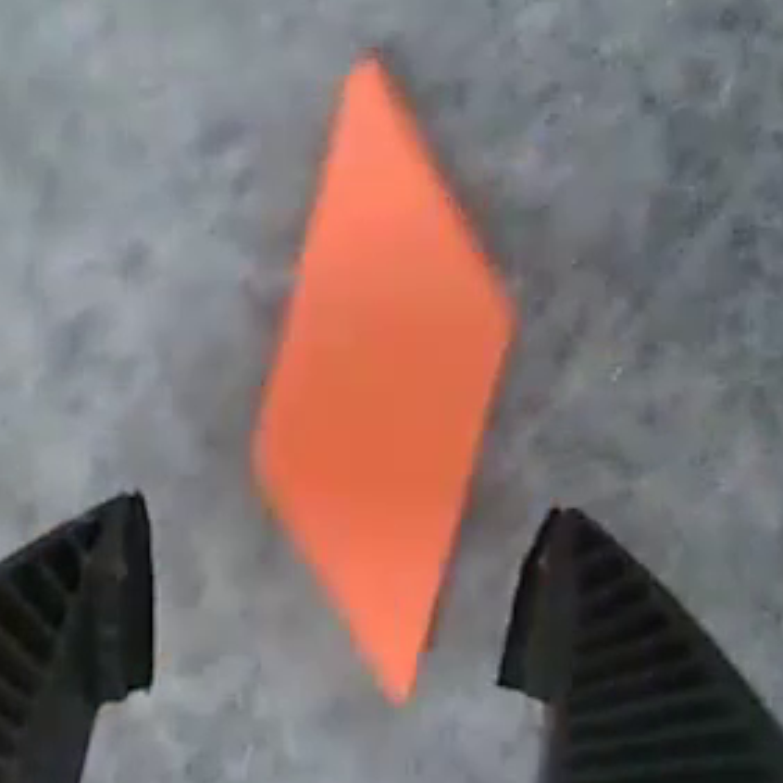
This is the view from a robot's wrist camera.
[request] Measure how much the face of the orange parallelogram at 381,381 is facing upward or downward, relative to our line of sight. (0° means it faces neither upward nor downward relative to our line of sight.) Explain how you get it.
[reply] Normal (right, down, forward): x=0.17, y=0.13, z=-0.98
Result: 7 degrees downward
